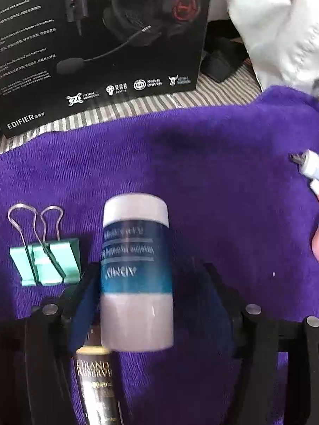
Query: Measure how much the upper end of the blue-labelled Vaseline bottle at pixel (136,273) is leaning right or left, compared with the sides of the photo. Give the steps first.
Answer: Ends: upper (134,193); lower (140,352)
Result: left by 2°
